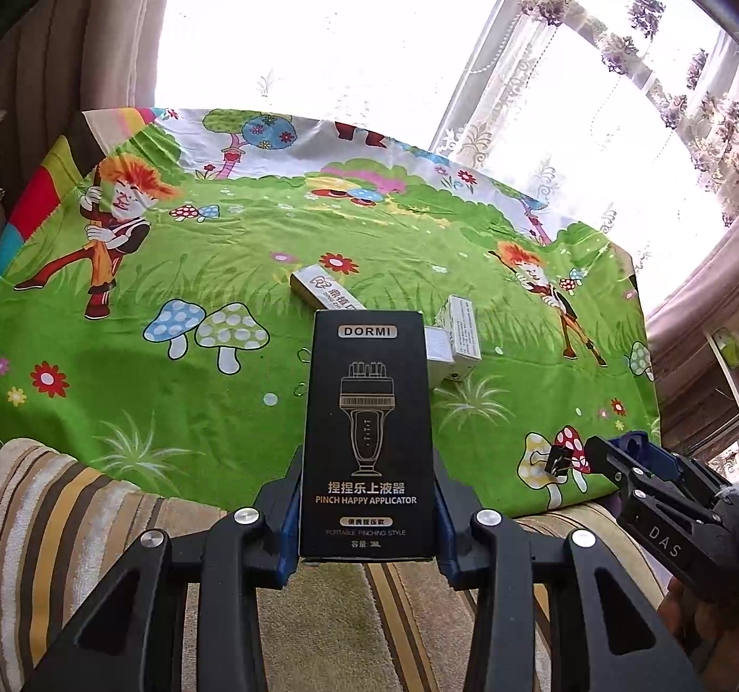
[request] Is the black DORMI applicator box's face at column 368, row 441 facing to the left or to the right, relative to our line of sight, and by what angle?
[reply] Right by 1°.
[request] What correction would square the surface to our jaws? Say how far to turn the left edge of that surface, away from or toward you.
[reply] 0°.
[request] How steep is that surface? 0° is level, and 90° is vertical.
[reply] 20°.
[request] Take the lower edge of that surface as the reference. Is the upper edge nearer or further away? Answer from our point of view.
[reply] Further away.
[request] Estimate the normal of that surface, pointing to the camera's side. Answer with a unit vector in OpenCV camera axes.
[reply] (0.03, -0.45, -0.89)
